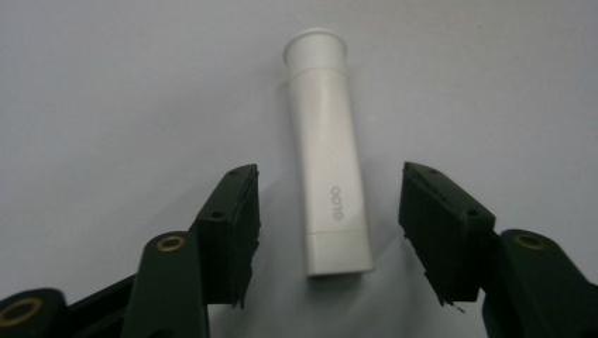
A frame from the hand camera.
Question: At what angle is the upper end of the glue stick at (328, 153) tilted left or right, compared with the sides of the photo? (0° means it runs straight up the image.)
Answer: Left by 7 deg.

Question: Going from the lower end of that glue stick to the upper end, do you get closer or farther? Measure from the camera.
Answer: Farther.

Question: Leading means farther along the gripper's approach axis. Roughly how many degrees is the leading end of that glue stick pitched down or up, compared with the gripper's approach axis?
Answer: Up by 51 deg.

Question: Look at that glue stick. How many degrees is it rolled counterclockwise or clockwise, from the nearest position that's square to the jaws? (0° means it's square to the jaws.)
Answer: Counterclockwise by 5 deg.

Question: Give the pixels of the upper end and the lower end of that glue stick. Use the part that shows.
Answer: (313, 29) and (342, 274)

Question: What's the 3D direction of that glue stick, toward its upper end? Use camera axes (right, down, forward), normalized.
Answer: x=-0.07, y=-0.93, z=0.37

